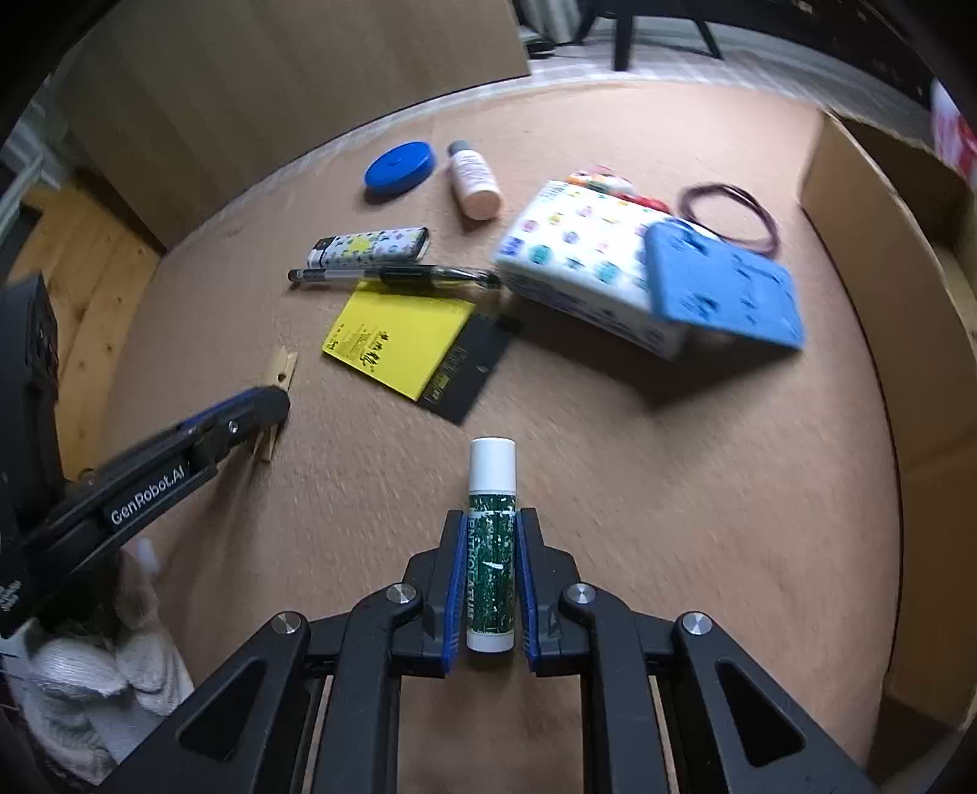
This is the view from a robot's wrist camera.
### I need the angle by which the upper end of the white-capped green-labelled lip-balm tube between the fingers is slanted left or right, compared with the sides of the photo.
1° right

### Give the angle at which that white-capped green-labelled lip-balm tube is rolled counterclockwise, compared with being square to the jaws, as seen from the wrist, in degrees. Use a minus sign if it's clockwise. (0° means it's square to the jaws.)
-1

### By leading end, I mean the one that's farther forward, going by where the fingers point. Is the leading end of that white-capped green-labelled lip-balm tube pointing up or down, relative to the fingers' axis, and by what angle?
57° up

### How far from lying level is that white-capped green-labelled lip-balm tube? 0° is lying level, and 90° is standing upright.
2°

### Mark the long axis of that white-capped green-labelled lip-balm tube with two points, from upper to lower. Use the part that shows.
column 491, row 437 and column 489, row 653

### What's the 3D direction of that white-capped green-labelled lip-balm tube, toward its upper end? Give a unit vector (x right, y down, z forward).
(0.01, -0.93, 0.38)

